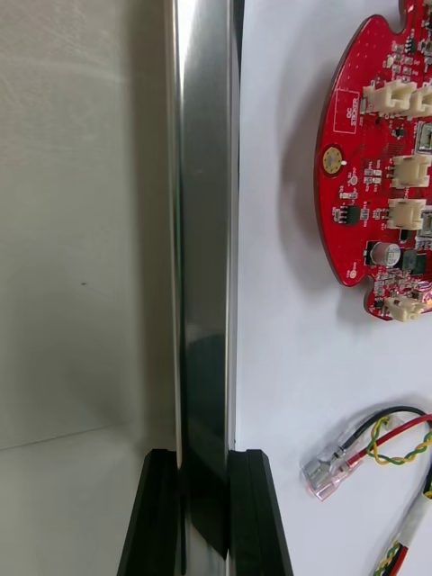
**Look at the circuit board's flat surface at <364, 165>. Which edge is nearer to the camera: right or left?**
left

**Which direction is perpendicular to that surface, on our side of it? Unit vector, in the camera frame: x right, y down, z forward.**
[0.32, 0.23, -0.92]

